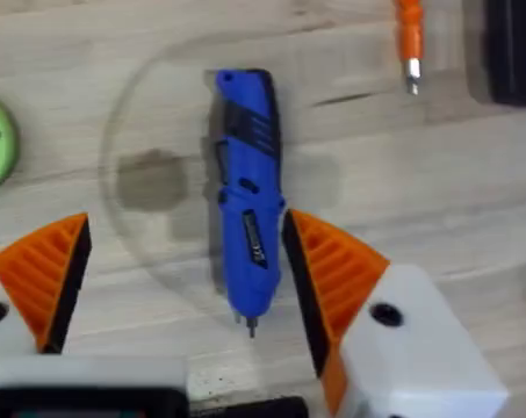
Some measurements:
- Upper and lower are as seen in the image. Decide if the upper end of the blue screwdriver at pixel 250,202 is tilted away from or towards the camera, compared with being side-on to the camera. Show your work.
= Ends: upper 248,68; lower 253,337
Axis, lower to upper (right, down, forward): [-0.01, -0.98, -0.18]
Result: Towards the camera.
